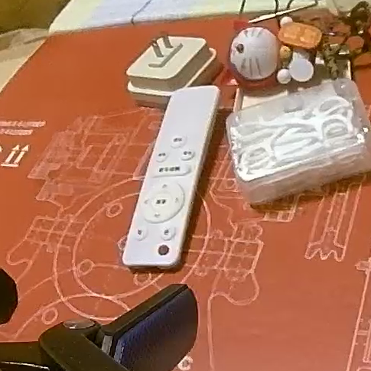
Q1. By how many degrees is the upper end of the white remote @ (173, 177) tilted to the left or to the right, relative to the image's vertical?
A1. 15° to the right

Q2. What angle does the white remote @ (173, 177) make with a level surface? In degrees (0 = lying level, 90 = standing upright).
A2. 5°

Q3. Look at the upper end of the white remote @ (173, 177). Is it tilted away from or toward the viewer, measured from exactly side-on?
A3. away from the viewer

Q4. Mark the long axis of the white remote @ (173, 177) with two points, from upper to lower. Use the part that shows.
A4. (201, 80) and (149, 274)

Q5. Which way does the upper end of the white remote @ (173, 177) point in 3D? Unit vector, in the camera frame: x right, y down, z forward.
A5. [0.21, -0.82, 0.54]

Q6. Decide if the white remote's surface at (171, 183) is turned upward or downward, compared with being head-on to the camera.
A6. upward

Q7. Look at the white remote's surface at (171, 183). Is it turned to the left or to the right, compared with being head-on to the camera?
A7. to the left

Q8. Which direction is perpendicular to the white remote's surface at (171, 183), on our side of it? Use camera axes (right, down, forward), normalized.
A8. [-0.39, -0.57, -0.72]

